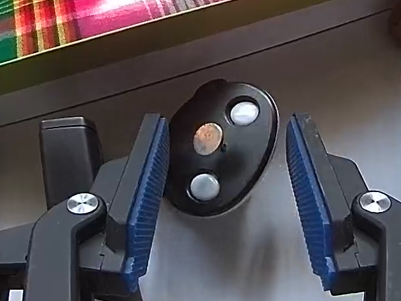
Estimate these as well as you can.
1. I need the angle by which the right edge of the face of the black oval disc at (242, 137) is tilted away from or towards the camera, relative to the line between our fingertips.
towards the camera by 16°
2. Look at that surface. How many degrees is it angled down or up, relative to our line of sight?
up by 23°
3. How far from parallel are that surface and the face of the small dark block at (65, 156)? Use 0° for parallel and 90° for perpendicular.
28°
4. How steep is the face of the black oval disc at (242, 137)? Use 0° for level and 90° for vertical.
17°
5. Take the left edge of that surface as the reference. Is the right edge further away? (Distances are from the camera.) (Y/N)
N
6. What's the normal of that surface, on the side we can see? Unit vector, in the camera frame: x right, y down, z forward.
(-0.32, -0.36, -0.88)
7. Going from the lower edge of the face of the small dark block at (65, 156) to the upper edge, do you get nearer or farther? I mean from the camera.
farther
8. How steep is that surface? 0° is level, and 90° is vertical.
11°
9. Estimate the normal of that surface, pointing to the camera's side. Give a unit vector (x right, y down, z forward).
(0.16, -0.35, -0.92)
